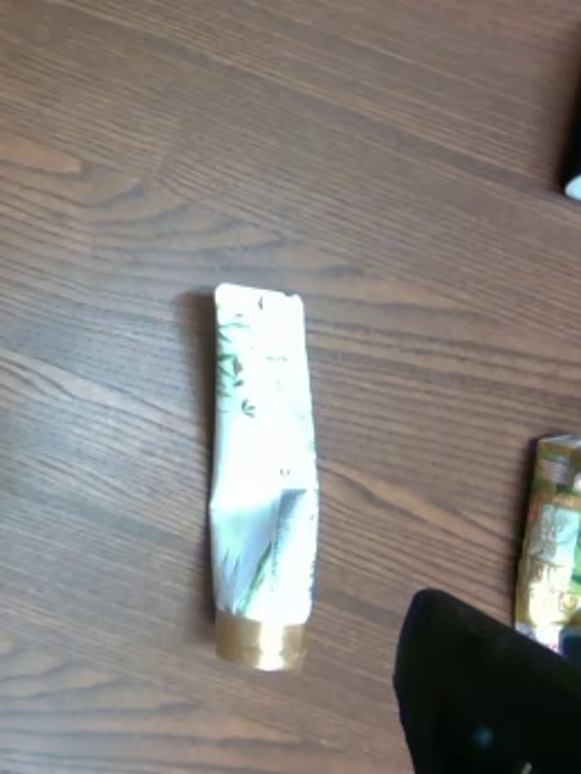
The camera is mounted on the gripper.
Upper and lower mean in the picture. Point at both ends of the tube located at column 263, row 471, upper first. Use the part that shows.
column 260, row 284 and column 265, row 669
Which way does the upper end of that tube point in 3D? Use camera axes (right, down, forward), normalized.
x=-0.01, y=-1.00, z=0.07
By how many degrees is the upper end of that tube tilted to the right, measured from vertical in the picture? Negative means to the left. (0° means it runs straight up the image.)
-1
